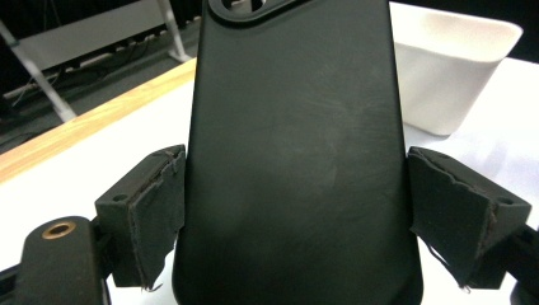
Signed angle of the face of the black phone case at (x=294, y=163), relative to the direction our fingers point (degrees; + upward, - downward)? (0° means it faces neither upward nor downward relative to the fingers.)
32
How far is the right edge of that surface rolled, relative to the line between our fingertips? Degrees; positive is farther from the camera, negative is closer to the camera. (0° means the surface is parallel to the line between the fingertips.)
1
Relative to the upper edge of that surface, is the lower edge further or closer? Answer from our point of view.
closer
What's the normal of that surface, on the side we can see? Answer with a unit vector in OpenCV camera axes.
(0.03, -0.23, -0.97)
